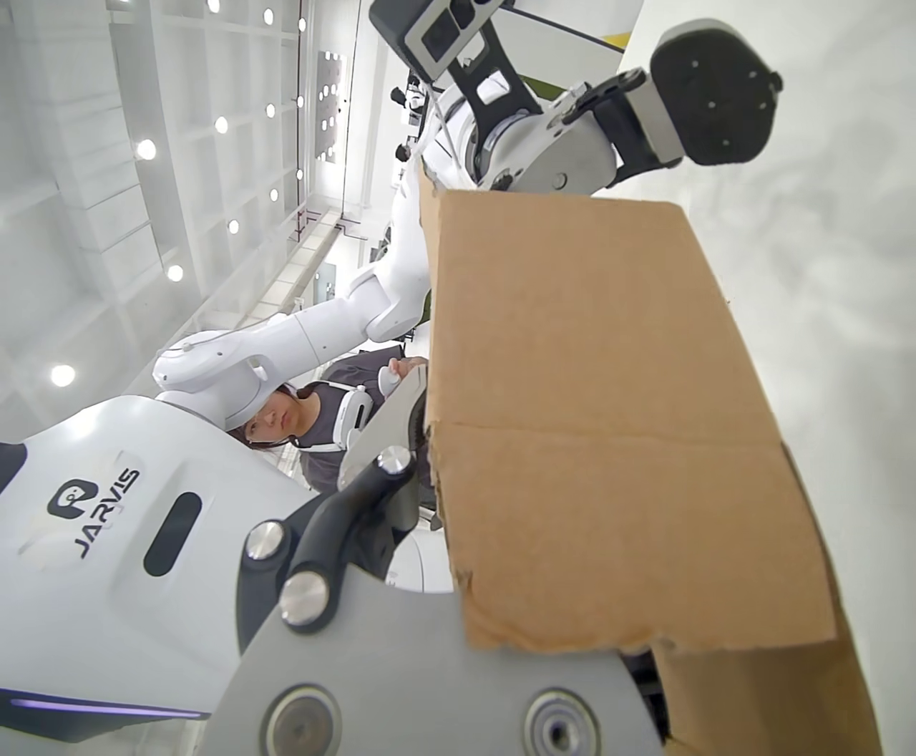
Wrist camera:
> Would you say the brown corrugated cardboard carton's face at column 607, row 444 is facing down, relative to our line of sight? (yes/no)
No
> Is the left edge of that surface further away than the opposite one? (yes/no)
No
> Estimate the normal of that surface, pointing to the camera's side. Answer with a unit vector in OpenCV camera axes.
[0.10, -0.46, -0.88]
